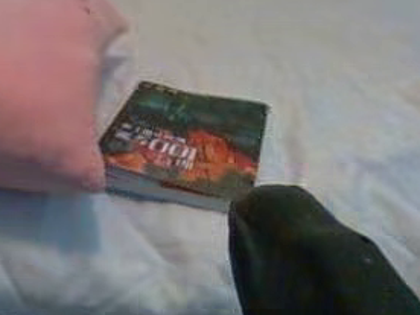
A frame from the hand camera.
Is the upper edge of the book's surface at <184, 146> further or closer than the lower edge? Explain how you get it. Normal (right, down, forward): [0.17, -0.86, -0.48]
Result: Further.
